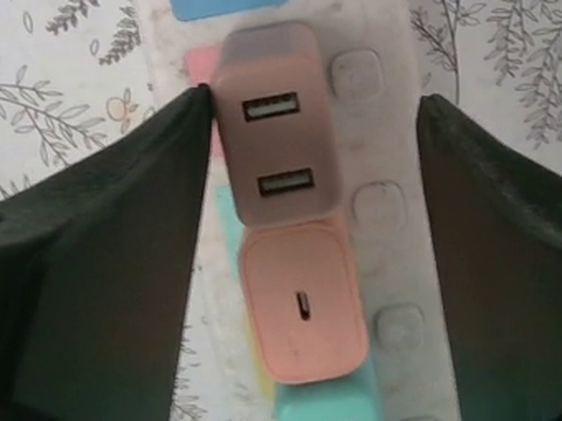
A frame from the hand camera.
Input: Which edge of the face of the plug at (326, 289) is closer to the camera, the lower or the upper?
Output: the upper edge
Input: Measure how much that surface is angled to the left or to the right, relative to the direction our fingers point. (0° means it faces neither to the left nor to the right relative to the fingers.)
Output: to the right by 2 deg
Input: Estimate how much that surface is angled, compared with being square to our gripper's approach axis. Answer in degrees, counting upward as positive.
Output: 41
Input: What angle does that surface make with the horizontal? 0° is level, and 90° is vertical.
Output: 2 deg
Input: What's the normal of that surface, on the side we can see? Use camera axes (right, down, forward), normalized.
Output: [-0.04, 0.42, -0.91]
